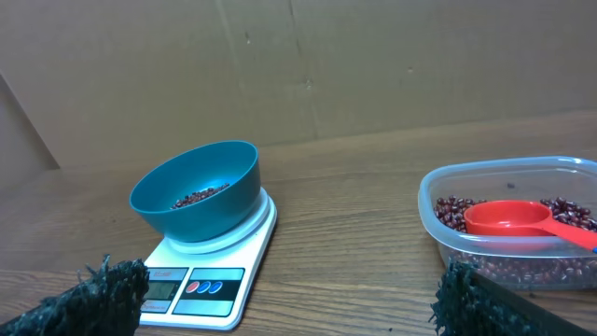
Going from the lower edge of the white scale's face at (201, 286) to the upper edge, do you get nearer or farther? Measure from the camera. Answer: farther
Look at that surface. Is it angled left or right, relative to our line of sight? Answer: left
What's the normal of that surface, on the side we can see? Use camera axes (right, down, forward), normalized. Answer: (-0.24, -0.79, -0.56)
